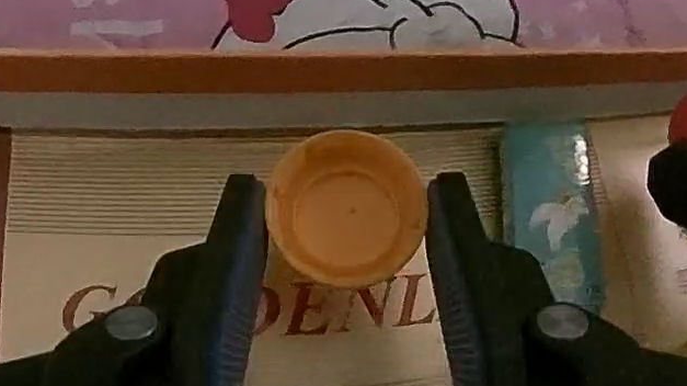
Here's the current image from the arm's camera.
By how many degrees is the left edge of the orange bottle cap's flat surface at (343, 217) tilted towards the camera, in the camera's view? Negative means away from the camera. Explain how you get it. Normal (right, down, forward): x=0.04, y=-0.33, z=-0.94
Result: 3
